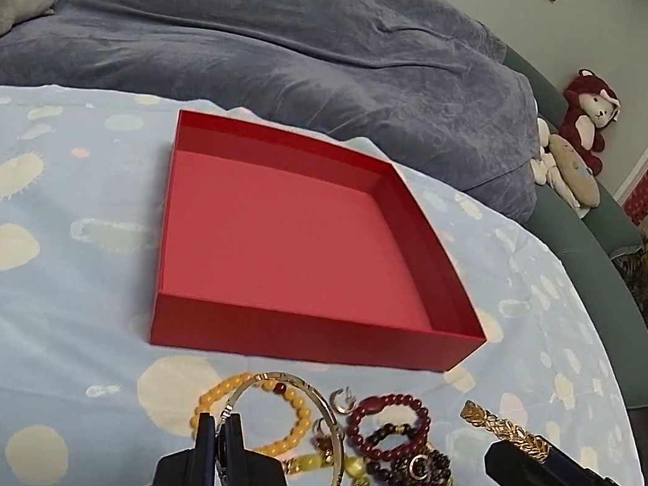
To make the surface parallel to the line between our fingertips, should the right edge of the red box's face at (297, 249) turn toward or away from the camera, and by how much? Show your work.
Normal (right, down, forward): x=0.42, y=-0.71, z=-0.57
Line between the fingertips: x=0.96, y=0.04, z=0.28
Result: Turn it 12° toward the camera
